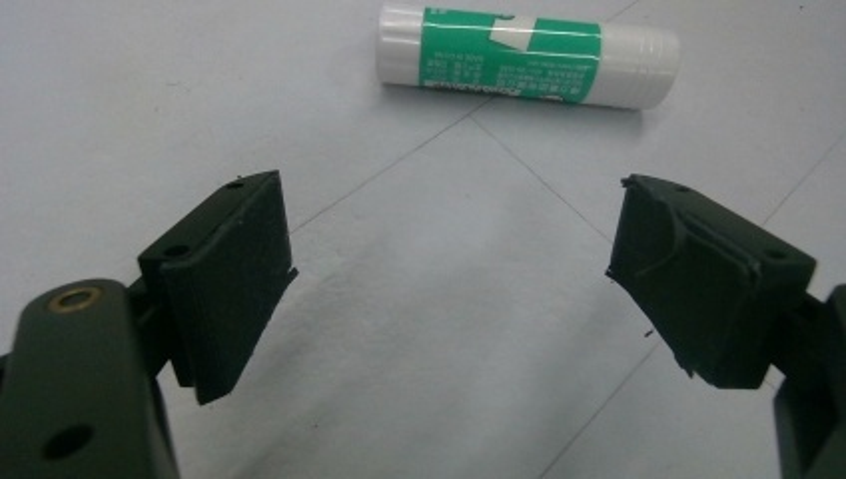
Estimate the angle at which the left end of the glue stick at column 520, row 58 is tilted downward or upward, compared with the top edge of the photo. 4° upward
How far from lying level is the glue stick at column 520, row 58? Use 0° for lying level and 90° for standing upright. 2°
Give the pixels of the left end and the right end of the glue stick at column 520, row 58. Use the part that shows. column 378, row 48 and column 677, row 70
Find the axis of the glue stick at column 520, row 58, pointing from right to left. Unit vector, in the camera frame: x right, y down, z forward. (-1.00, -0.08, 0.03)
